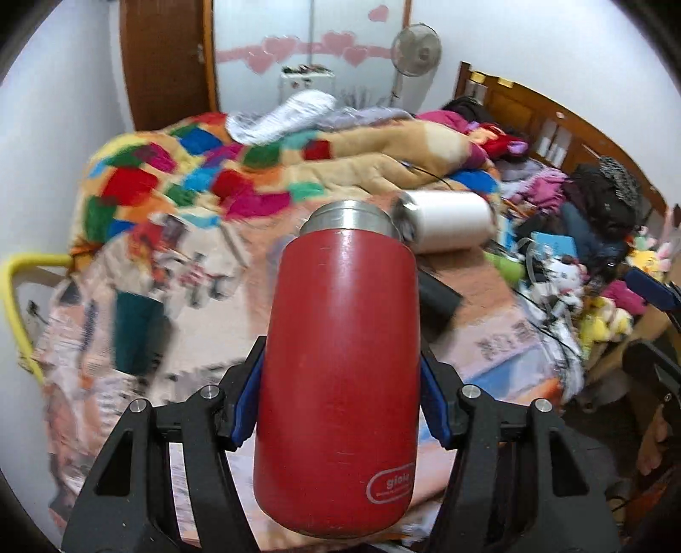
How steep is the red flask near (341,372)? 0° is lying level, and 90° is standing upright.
14 degrees.
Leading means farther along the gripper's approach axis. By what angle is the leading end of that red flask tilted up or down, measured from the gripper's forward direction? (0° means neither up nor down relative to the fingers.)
Up by 51 degrees.
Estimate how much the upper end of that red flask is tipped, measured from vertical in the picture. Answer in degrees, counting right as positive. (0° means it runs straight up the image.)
3
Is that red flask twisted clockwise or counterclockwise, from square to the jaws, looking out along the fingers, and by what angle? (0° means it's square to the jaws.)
Clockwise by 4 degrees.
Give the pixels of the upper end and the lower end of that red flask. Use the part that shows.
(349,200) and (332,538)
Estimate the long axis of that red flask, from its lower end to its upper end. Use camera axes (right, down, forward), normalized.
[0.05, -0.92, 0.39]
